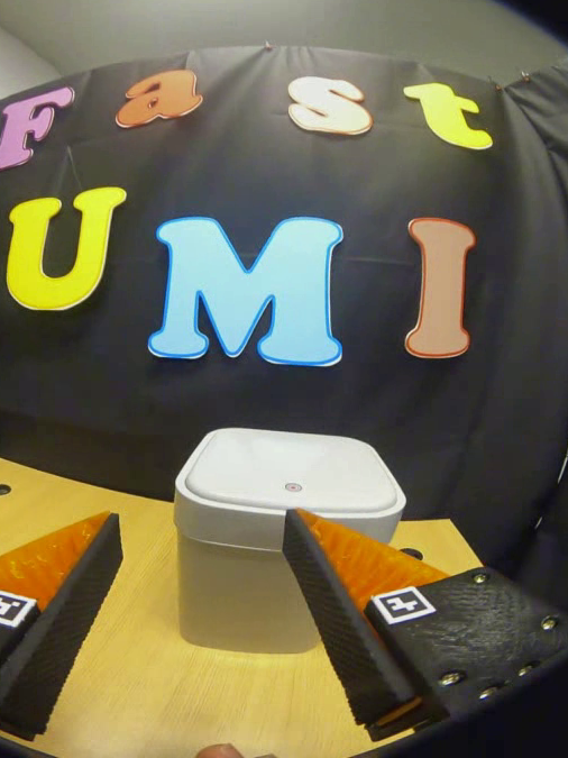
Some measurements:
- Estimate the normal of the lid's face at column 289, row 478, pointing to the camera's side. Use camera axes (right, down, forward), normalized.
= x=0.12, y=-0.98, z=-0.15
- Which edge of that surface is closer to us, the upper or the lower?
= The lower edge.
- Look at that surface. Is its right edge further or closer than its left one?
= Further.
